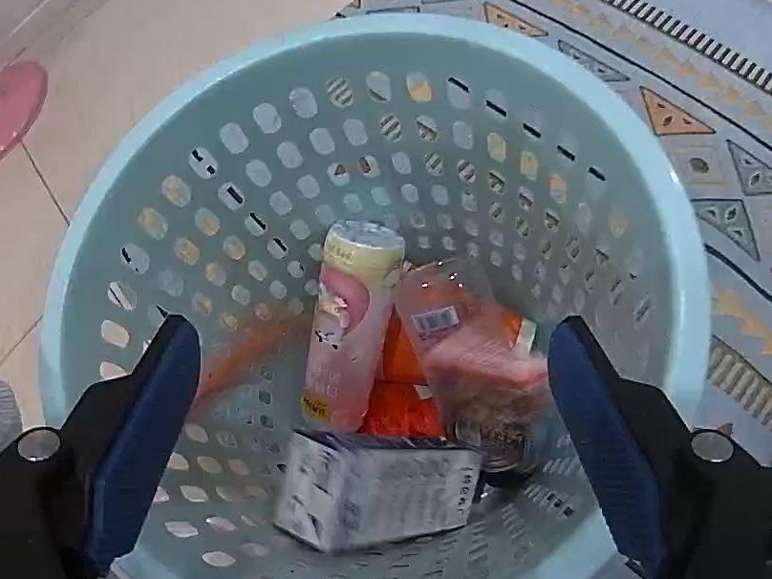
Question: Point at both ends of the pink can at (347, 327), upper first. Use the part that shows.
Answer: (365, 221) and (329, 432)

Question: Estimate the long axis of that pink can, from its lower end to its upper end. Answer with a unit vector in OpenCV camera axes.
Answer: x=0.18, y=-0.93, z=-0.34

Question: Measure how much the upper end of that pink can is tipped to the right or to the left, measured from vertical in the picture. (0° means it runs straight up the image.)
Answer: 10 degrees right.

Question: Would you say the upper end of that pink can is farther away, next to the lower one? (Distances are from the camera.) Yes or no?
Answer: No.

